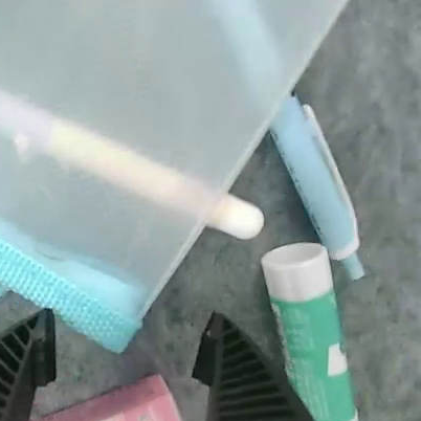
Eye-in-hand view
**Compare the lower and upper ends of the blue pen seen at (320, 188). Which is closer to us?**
Upper.

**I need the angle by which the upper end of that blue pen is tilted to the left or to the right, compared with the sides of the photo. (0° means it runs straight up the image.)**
Left by 22°.

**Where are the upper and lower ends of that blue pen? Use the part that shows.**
(284, 100) and (357, 279)

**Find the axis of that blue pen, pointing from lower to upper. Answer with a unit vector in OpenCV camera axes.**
x=-0.41, y=-0.87, z=-0.27

